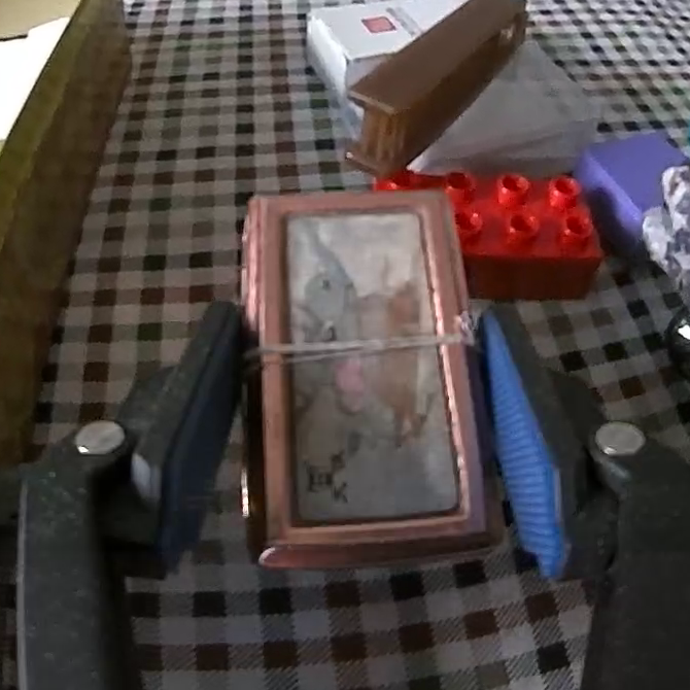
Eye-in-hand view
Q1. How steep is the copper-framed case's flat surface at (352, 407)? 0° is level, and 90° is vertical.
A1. 16 degrees

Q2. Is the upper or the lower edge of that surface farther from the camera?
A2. The upper edge

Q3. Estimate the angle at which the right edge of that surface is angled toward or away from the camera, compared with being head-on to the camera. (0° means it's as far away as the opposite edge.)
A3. Away from the camera by 4 degrees

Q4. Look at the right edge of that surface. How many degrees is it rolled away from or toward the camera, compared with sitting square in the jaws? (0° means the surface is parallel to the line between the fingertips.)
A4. Away from the camera by 4 degrees

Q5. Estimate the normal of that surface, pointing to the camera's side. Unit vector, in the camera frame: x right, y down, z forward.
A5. [0.07, -0.29, -0.95]

